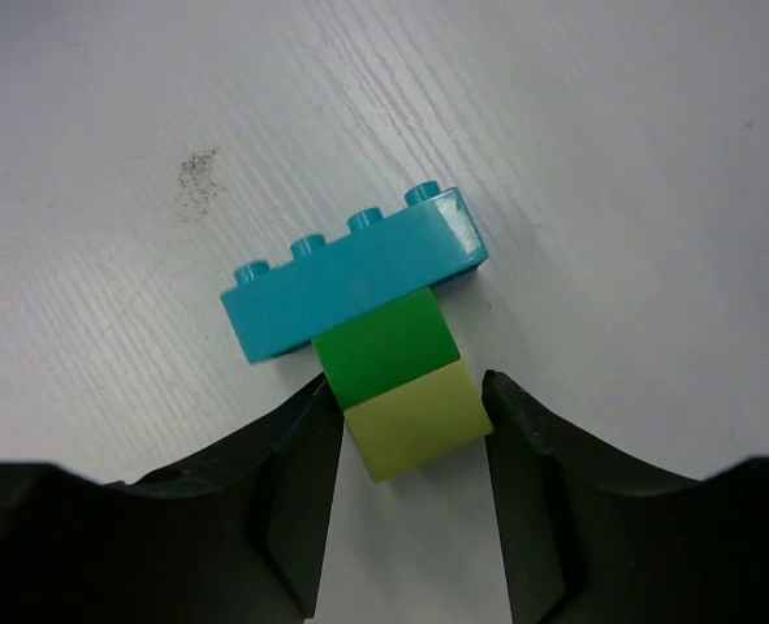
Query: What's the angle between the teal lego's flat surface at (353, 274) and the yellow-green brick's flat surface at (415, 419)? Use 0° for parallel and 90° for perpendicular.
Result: 1°
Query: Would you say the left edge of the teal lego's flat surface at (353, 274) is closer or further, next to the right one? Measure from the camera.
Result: further
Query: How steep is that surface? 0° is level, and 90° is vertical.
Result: 1°
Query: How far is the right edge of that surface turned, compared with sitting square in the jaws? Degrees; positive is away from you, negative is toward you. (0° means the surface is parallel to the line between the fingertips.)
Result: -2
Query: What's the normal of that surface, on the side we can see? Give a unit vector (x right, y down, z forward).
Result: x=-0.11, y=0.00, z=-0.99
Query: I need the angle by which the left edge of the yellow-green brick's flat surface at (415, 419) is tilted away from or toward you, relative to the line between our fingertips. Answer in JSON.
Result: {"direction": "away", "degrees": 1}
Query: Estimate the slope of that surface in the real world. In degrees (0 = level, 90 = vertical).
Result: 0°
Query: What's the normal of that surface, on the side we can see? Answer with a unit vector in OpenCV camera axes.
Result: x=-0.10, y=0.00, z=-1.00
